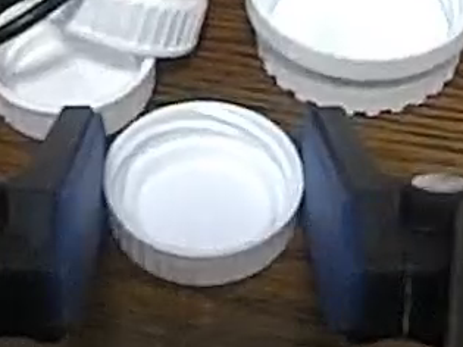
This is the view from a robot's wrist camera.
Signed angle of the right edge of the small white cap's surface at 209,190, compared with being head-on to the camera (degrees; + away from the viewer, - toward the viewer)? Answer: -2
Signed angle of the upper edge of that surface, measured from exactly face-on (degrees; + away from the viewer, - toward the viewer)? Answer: 33
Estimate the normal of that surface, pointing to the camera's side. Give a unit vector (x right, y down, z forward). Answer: [-0.01, -0.55, -0.83]
